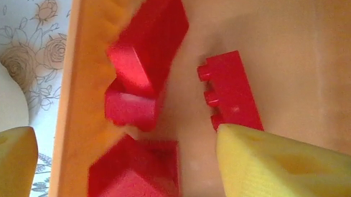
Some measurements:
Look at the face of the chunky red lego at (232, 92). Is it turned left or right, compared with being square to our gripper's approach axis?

Left.

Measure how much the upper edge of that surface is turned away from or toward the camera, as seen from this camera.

1° toward the camera.

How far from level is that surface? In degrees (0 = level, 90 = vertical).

1°.

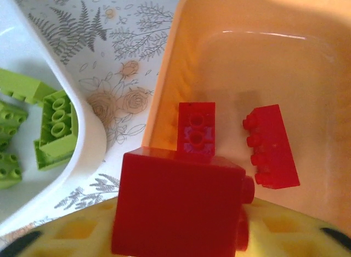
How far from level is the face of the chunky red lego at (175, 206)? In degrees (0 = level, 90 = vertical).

14°.

